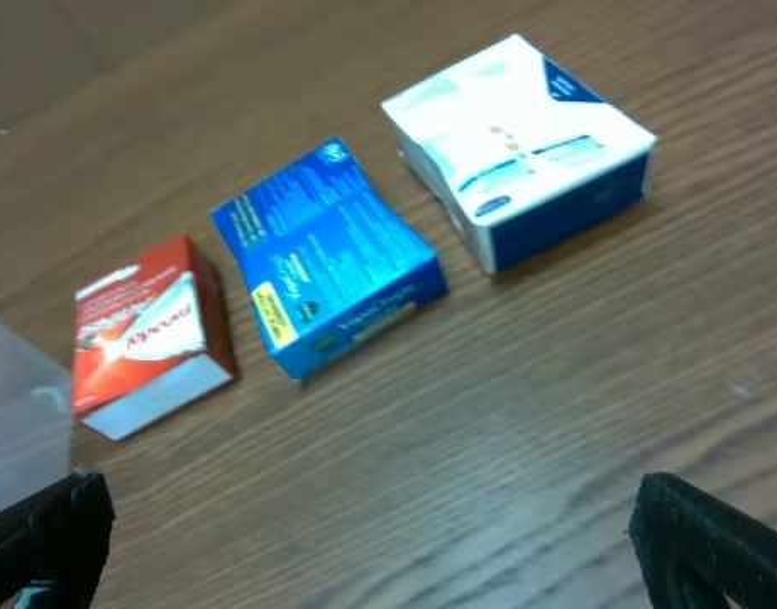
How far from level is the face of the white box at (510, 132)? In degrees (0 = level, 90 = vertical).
3°.
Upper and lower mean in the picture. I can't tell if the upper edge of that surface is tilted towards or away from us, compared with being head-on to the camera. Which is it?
Away.
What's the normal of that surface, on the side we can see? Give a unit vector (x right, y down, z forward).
x=-0.24, y=-0.56, z=-0.79
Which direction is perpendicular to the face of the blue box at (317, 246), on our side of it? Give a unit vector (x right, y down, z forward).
x=-0.28, y=-0.55, z=-0.79
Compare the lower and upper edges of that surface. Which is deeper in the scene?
Upper.
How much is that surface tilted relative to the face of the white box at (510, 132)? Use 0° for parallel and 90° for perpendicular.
2°.
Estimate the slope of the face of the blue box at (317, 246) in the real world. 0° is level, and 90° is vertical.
1°.
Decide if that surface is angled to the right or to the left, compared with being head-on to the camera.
Left.
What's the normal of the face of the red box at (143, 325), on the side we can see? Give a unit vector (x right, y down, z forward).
x=-0.29, y=-0.55, z=-0.78
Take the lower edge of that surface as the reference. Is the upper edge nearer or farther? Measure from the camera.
Farther.
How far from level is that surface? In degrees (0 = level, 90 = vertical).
0°.
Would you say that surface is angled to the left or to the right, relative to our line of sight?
Left.
